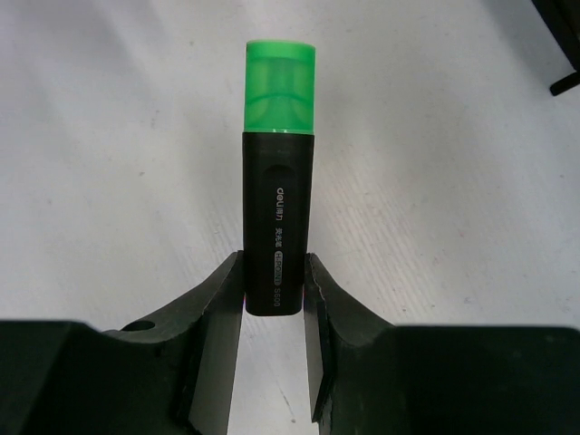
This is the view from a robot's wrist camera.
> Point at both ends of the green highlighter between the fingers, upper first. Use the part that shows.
284,41 and 271,316
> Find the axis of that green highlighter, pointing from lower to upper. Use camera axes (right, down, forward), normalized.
(0.05, -0.98, -0.19)
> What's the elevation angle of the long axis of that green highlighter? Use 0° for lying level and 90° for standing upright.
11 degrees.
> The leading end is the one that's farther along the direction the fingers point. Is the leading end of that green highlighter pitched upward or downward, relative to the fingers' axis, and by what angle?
51 degrees up.
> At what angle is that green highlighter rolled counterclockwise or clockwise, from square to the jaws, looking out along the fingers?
3 degrees CW.
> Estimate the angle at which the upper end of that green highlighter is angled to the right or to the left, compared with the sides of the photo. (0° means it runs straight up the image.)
3 degrees right.
